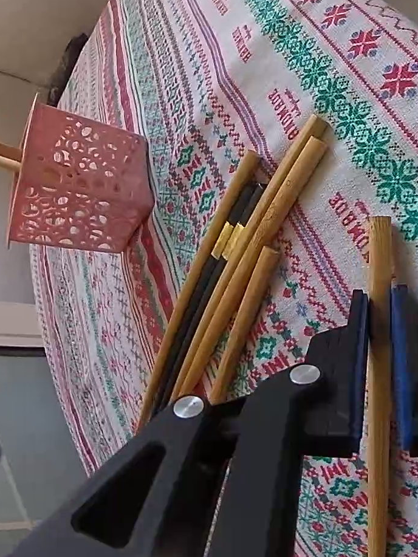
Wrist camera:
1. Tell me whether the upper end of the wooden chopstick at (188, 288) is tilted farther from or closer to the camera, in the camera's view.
closer to the camera
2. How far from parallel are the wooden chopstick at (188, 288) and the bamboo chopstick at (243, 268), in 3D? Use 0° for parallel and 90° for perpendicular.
2°
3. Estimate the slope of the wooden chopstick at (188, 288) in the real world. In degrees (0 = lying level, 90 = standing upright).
1°
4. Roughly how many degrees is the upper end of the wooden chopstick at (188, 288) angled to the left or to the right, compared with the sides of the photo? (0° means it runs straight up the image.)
22° to the right
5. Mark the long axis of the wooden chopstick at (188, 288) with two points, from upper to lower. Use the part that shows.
(253, 151) and (139, 430)
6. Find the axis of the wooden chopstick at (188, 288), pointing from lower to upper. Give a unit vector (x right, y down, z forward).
(0.38, -0.78, -0.49)
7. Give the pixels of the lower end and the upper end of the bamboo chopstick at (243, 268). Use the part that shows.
(180, 402) and (317, 138)
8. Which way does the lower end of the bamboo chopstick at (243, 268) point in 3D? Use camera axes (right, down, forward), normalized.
(-0.38, 0.77, 0.51)
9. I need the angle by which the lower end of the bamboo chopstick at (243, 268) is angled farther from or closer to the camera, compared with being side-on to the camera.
32° farther from the camera
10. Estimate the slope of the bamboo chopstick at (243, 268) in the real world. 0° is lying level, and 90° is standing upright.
0°
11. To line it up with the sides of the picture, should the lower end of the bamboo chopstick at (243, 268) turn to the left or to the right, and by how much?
turn it 28° to the right
